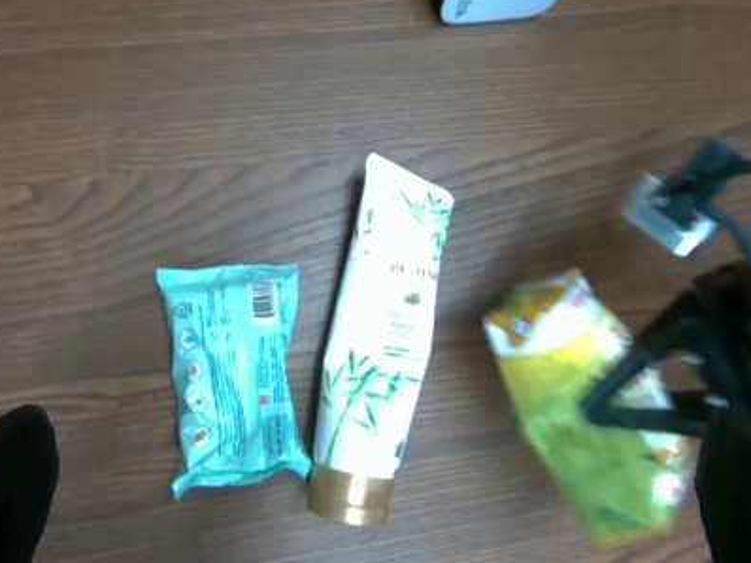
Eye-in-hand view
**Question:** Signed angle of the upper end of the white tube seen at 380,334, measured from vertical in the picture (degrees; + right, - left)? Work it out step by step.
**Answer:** Ends: upper 409,161; lower 347,522
Result: 10

